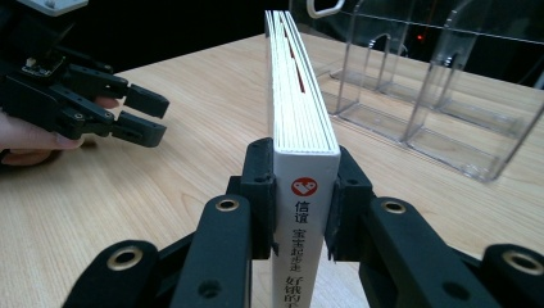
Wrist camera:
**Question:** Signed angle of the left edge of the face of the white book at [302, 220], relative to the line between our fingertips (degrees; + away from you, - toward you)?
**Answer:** -1

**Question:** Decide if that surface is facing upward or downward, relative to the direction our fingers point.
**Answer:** Down

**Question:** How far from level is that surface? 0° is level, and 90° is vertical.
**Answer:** 84 degrees

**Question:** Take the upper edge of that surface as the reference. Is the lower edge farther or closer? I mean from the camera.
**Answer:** Farther

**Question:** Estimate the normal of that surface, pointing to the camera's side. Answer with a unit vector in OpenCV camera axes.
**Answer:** (0.02, 0.52, -0.85)

